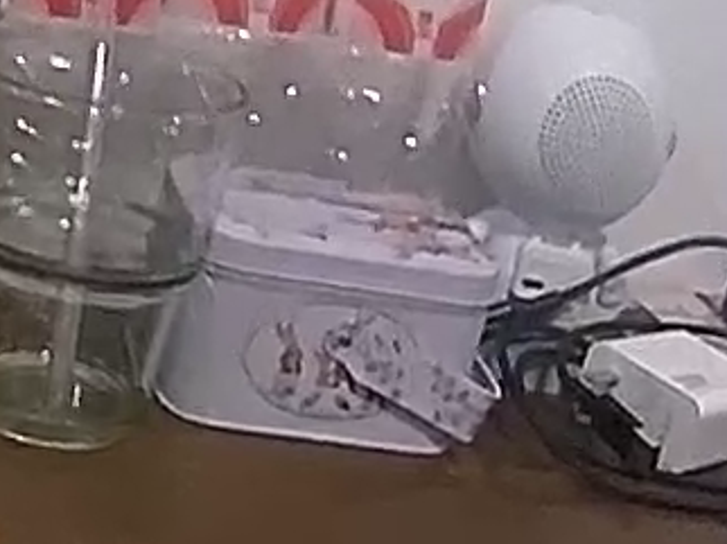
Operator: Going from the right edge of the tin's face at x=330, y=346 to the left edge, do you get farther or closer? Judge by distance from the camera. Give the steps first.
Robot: Normal (right, down, forward): x=0.25, y=0.25, z=-0.94
Result: Closer
